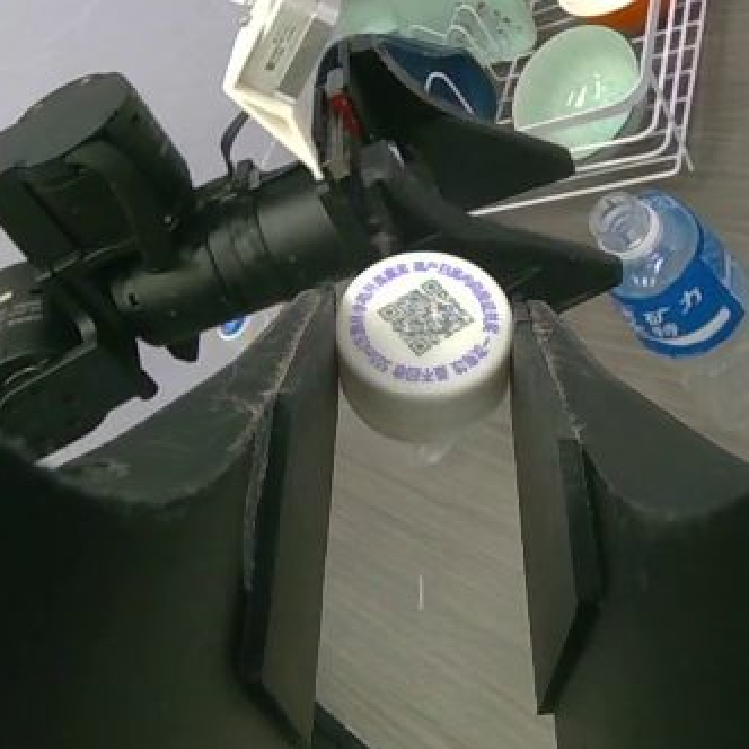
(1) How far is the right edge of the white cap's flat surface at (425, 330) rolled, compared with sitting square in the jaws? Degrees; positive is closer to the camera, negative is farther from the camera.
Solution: -2
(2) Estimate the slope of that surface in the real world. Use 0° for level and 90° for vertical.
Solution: 37°
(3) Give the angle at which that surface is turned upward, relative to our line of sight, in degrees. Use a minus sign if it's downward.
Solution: 34
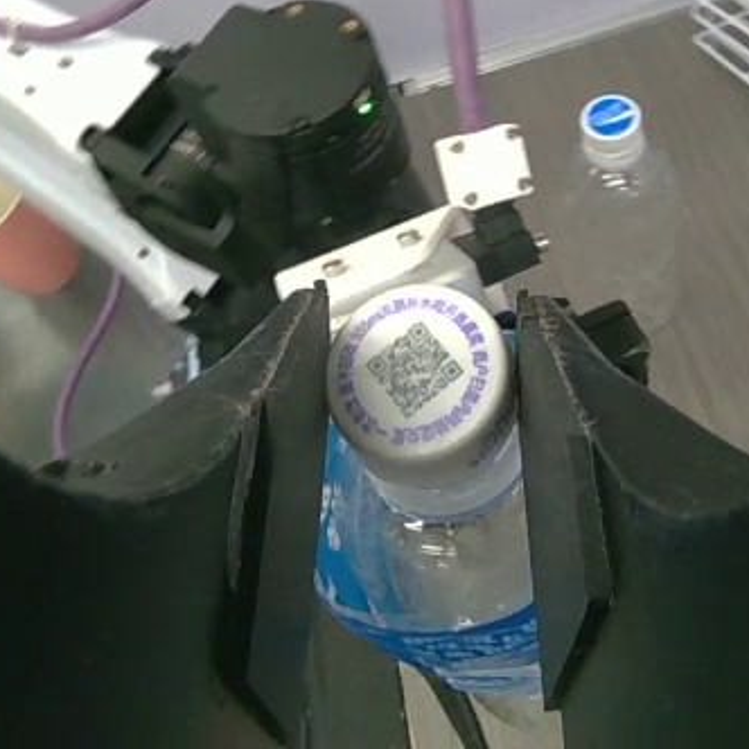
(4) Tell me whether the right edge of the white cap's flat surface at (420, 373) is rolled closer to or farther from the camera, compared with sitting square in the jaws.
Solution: closer to the camera
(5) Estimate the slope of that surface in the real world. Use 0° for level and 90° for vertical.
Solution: 7°
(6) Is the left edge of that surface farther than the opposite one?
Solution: yep
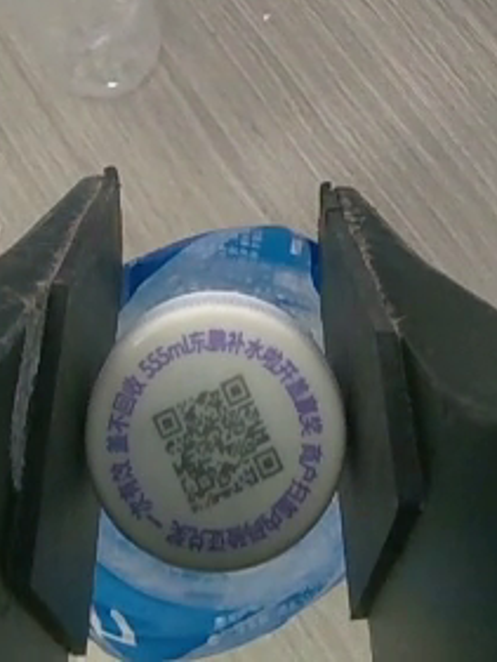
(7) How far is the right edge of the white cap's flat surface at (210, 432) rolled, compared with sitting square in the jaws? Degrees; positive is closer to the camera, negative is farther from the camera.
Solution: 1
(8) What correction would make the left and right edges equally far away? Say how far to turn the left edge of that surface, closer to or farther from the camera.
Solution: turn it closer to the camera by 3°
